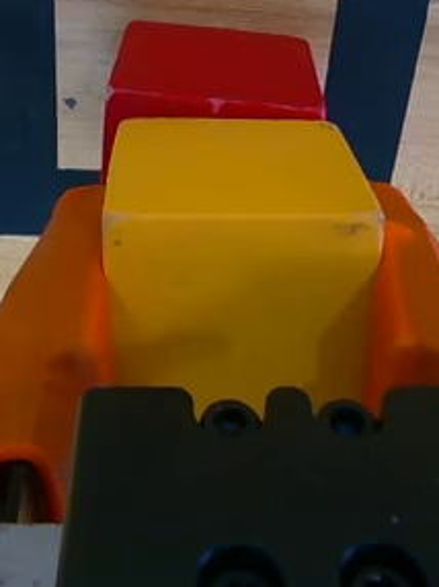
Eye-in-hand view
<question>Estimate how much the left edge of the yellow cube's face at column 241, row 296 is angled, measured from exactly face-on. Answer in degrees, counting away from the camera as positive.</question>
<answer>-4</answer>
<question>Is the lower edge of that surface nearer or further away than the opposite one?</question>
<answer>further away</answer>
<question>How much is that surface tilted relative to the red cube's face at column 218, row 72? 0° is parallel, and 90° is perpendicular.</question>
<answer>84 degrees</answer>
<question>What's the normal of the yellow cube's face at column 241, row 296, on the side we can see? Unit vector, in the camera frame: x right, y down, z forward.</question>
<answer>(0.03, 0.52, -0.86)</answer>
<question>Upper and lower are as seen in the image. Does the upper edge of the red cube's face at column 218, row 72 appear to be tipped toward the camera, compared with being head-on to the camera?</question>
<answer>no</answer>
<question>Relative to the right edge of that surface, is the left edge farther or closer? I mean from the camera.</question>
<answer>closer</answer>
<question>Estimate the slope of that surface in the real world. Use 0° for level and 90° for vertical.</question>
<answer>89 degrees</answer>
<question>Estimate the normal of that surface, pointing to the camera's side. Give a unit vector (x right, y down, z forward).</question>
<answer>(0.12, -0.79, -0.60)</answer>
